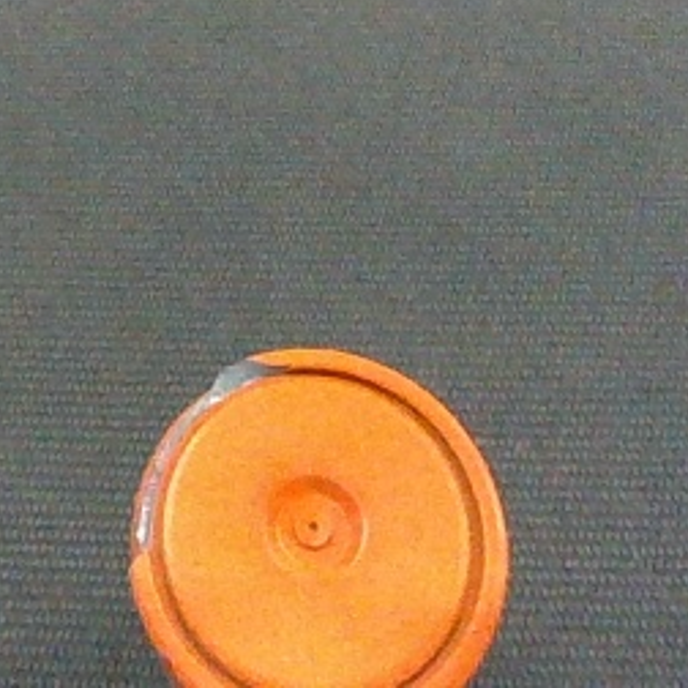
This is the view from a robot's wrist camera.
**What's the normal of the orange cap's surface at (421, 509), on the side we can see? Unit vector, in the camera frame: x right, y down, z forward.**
[0.06, -0.42, -0.90]

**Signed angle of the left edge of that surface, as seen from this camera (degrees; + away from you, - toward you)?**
-7

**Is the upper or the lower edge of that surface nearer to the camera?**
lower

